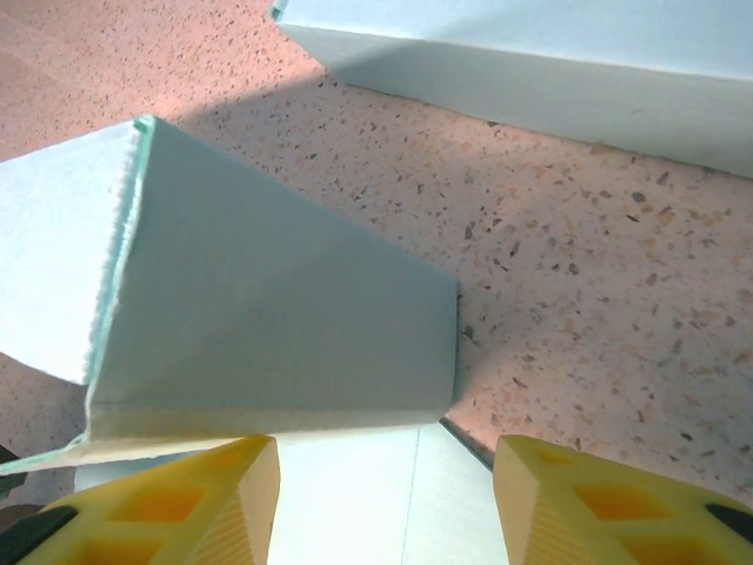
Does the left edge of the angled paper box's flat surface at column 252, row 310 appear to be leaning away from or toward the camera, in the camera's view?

Toward.

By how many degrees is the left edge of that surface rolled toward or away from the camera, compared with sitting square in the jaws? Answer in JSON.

{"direction": "toward", "degrees": 55}

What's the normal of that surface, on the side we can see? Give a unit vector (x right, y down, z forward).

[0.81, -0.02, -0.59]

